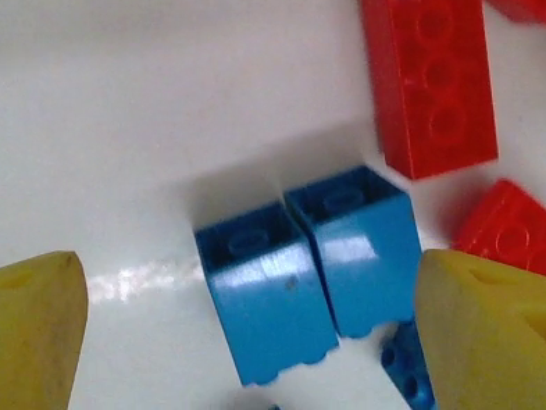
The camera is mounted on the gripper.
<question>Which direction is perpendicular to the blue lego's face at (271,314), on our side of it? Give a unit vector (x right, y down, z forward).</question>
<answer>x=0.26, y=0.34, z=-0.90</answer>
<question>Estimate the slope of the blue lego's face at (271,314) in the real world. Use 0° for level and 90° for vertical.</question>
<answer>1 deg</answer>
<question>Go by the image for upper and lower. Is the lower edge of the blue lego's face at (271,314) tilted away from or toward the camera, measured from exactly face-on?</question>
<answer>Away from the camera</answer>
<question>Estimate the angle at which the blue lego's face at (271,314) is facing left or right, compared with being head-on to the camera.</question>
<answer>Right by 17 deg</answer>
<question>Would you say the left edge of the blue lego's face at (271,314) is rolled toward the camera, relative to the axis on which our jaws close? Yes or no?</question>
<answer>Yes</answer>
